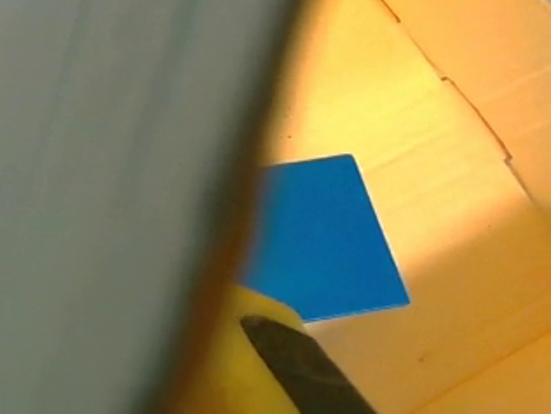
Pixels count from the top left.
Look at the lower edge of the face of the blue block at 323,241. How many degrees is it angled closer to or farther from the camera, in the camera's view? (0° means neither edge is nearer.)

Closer by 10°

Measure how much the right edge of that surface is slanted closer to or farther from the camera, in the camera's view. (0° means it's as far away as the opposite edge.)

Farther by 21°

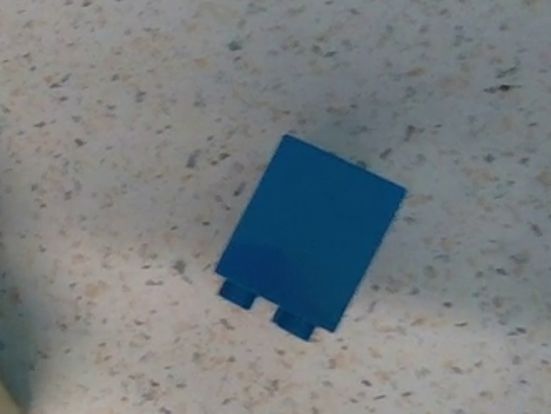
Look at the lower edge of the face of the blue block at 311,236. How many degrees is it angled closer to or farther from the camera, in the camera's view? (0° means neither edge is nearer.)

Closer by 4°

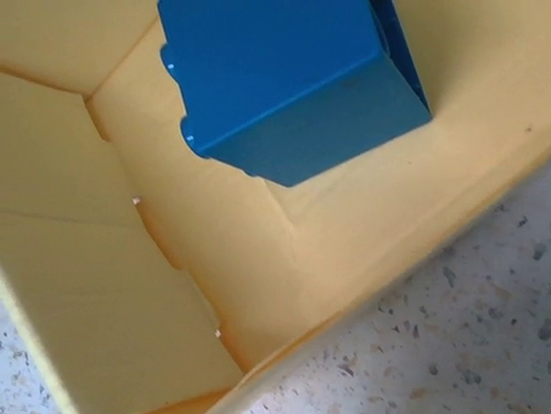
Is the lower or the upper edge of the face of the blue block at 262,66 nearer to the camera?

Lower

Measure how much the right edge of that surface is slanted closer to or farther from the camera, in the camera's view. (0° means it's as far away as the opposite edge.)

Closer by 34°

